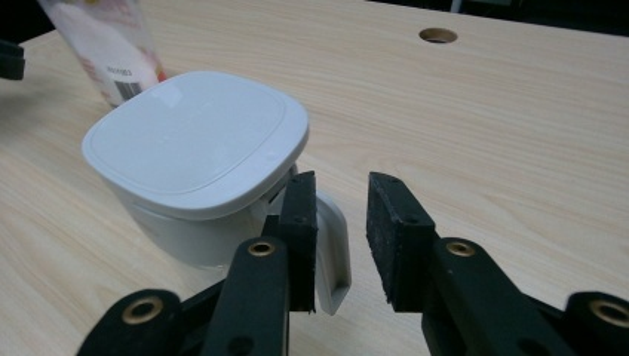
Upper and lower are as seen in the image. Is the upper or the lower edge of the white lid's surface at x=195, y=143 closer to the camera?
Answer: Lower
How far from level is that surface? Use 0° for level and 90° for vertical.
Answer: 2 degrees
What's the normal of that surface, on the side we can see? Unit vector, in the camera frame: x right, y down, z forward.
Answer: (-0.01, -0.67, -0.74)
